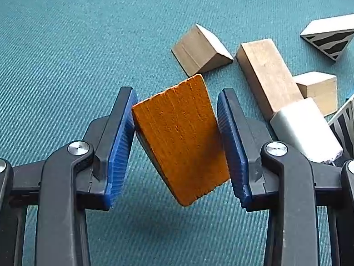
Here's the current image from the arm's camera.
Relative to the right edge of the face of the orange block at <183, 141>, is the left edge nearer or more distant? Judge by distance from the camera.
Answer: nearer
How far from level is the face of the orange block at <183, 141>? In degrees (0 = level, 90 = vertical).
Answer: 51 degrees
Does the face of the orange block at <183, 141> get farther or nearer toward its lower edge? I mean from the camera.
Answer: farther
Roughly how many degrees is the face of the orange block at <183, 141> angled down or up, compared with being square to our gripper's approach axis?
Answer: 12 degrees up
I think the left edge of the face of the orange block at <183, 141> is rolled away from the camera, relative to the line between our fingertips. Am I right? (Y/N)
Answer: N
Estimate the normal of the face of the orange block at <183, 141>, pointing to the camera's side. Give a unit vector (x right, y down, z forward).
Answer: x=0.34, y=0.42, z=-0.84
